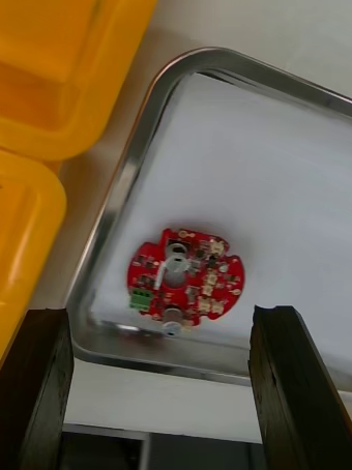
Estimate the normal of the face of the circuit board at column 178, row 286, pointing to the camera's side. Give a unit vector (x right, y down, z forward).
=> [0.02, 0.58, -0.81]
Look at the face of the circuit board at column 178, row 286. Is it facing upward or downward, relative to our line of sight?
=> downward
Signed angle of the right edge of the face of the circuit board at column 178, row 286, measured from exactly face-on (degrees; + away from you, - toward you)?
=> 2
